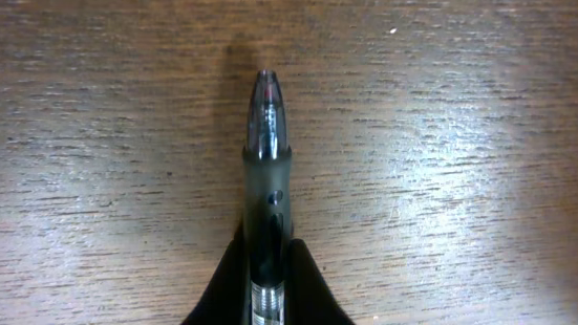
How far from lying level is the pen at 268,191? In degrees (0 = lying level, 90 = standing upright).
11°

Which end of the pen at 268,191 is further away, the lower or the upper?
the lower end

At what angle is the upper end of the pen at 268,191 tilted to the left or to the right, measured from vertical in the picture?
1° to the right

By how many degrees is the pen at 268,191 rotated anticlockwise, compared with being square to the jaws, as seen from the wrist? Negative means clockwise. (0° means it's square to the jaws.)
-1

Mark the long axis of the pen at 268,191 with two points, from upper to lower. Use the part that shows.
270,70 and 265,324

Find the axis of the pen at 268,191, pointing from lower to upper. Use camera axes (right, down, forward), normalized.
[0.04, -0.92, -0.39]

